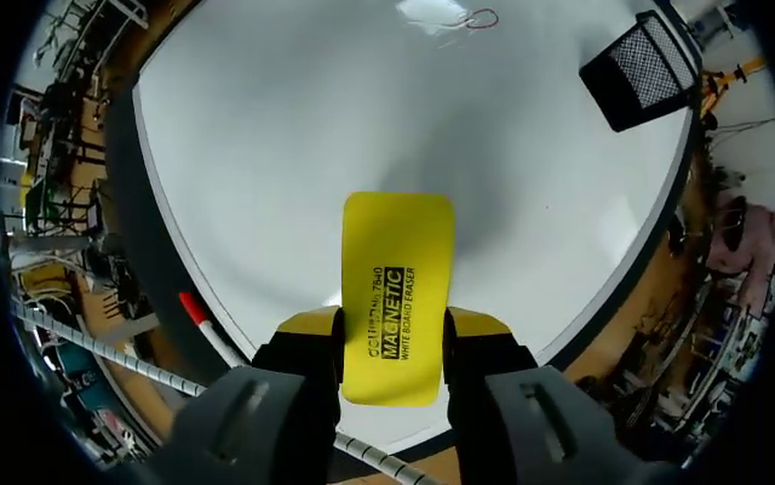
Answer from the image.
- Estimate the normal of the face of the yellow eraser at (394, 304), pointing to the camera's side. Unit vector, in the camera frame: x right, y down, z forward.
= x=-0.03, y=0.01, z=-1.00
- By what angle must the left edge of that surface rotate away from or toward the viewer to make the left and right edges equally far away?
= turn it 1° toward the viewer
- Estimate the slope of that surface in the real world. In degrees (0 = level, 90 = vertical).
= 6°
